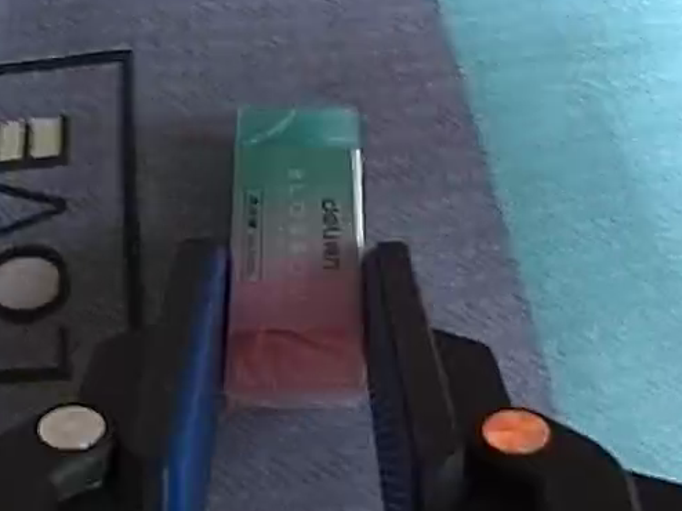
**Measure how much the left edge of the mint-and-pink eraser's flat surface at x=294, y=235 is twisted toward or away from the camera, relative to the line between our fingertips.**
2° away

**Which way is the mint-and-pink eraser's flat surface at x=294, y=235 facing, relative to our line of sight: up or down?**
Up

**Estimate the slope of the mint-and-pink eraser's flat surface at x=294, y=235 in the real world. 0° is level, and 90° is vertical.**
6°

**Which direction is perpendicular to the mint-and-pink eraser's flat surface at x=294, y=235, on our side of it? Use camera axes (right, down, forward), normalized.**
x=0.02, y=-0.41, z=-0.91

